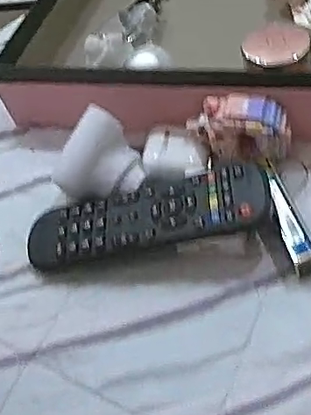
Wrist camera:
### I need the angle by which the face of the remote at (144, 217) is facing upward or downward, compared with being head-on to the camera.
33 deg up

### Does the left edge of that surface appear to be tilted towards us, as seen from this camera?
No

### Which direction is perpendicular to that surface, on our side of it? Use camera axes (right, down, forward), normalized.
x=-0.39, y=-0.52, z=-0.76

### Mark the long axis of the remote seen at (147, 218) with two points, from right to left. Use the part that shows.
(268, 186) and (26, 245)

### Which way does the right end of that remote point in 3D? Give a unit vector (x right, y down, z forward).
x=0.92, y=-0.24, z=-0.31

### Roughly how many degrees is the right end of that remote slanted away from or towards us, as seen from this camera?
20 deg towards

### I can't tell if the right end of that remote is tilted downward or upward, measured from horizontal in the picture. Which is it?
Up

